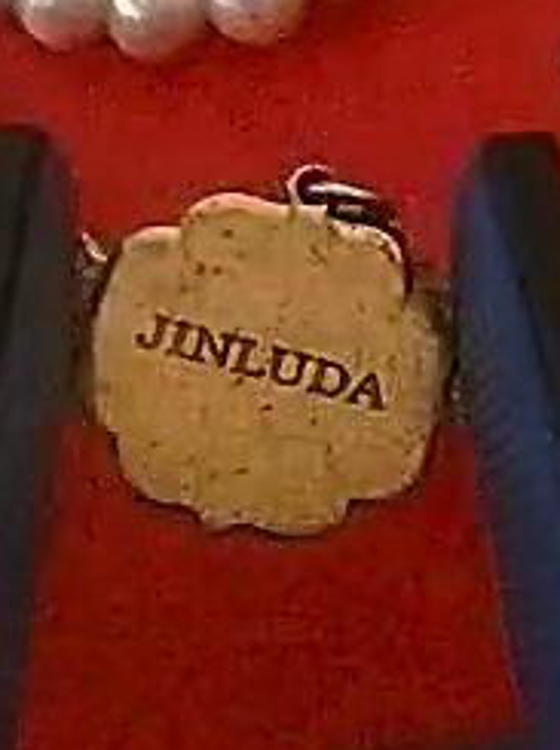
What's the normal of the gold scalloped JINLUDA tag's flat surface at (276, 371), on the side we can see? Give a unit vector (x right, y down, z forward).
[-0.06, -0.07, -1.00]

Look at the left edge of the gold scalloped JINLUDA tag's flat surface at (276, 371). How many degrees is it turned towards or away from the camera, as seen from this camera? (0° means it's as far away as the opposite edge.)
away by 4°

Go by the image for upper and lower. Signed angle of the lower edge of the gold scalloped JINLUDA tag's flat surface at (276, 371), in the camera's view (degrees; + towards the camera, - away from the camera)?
4

